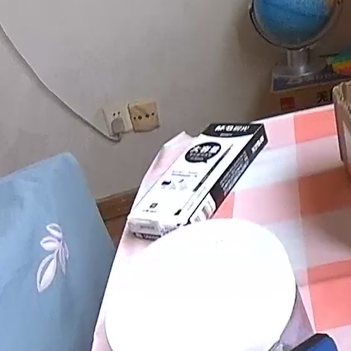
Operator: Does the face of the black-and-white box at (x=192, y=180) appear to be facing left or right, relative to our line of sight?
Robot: Left
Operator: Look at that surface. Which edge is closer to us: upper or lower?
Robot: Lower
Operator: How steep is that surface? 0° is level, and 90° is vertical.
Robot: 3 degrees
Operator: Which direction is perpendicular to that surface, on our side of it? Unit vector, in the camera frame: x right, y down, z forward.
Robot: (-0.31, -0.82, -0.47)
